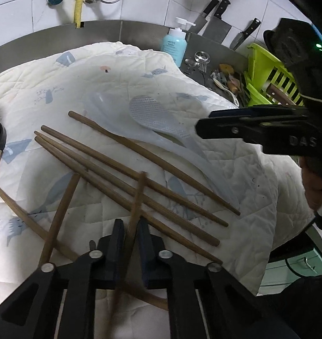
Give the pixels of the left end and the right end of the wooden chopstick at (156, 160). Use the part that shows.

(68, 113) and (240, 214)

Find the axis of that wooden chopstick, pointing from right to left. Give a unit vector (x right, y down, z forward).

(-0.85, -0.51, 0.09)

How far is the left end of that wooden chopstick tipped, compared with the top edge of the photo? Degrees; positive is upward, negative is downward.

31

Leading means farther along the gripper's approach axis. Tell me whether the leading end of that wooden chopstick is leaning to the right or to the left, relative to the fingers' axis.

to the left

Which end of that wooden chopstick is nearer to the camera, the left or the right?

the right end

